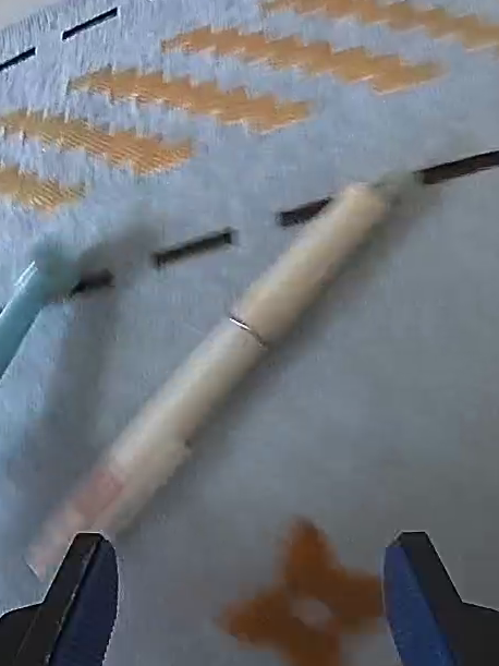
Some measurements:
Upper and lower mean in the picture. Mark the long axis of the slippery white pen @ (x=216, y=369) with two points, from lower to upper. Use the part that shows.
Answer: (x=39, y=575) and (x=395, y=165)
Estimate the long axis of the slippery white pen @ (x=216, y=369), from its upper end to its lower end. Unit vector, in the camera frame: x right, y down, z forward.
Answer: (-0.66, 0.75, 0.02)
